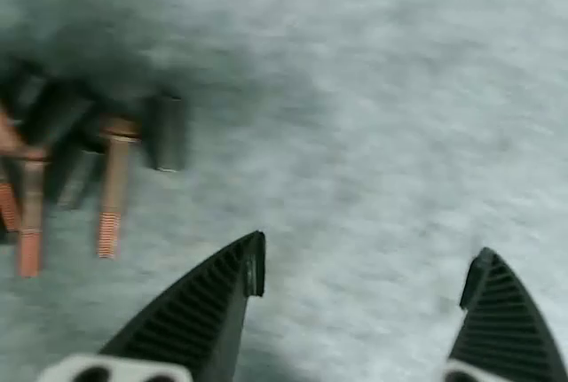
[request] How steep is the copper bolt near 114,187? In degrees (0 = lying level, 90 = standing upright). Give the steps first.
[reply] Ends: upper 123,119; lower 105,257
Axis, lower to upper (right, down, forward): (0.23, -0.92, -0.32)
Up: (-0.07, 0.21, -0.98)
Result: 6°.
